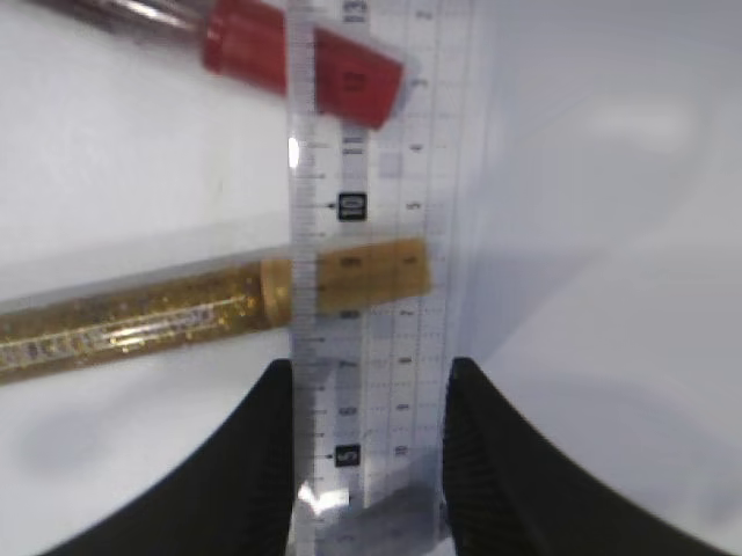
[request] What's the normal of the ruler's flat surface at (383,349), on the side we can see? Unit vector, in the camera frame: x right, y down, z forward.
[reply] [0.24, 0.28, -0.93]
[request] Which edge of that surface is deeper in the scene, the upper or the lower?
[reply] Lower
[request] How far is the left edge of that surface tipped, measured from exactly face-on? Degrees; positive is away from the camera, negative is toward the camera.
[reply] -17
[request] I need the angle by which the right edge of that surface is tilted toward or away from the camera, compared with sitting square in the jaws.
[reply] 13 degrees away
